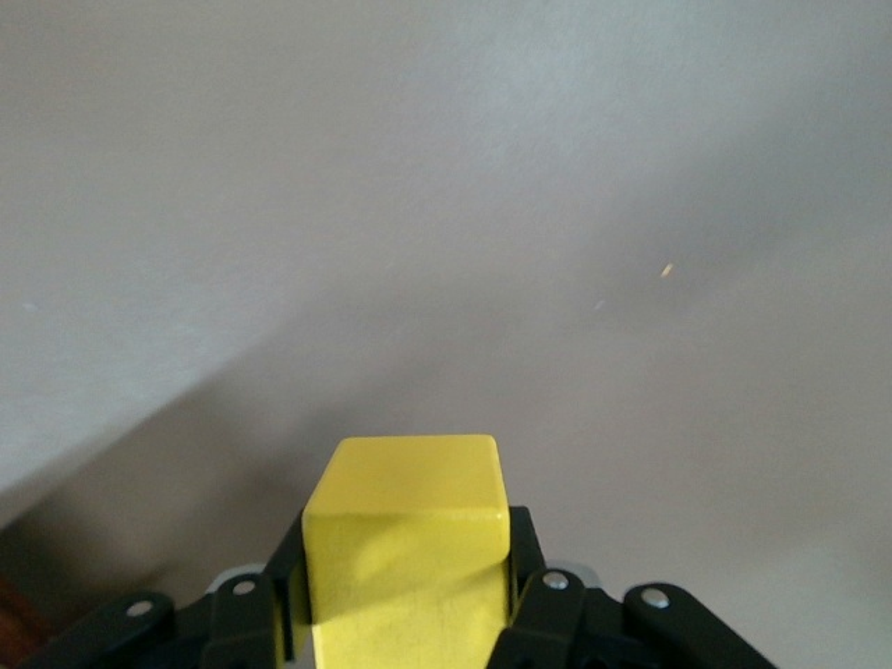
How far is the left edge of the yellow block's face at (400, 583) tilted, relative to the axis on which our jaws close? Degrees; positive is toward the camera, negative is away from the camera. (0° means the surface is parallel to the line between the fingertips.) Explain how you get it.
Normal (right, down, forward): (-0.05, 0.14, -0.99)
Line between the fingertips: (1.00, -0.01, 0.00)
Result: -3
